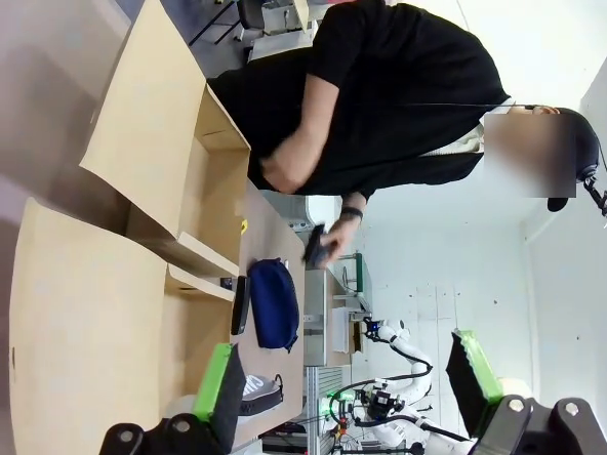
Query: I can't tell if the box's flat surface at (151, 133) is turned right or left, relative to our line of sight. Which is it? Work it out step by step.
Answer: Normal (right, down, forward): x=1.00, y=-0.01, z=-0.09
Result: Right
